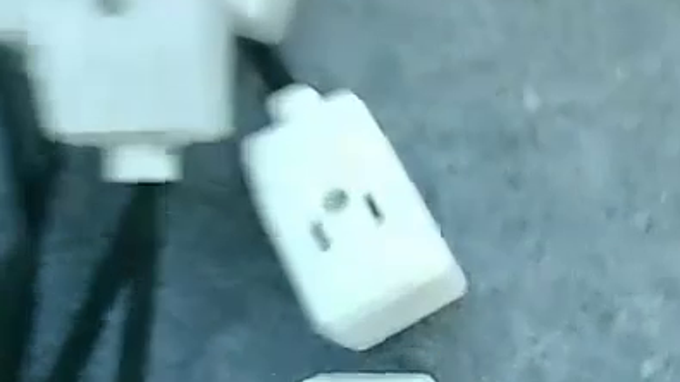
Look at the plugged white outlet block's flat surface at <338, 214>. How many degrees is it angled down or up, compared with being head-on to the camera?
Up by 20 degrees
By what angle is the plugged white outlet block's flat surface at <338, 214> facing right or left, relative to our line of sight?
Left by 19 degrees
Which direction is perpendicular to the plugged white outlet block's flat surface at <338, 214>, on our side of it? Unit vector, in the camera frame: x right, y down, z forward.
(-0.30, -0.34, -0.89)
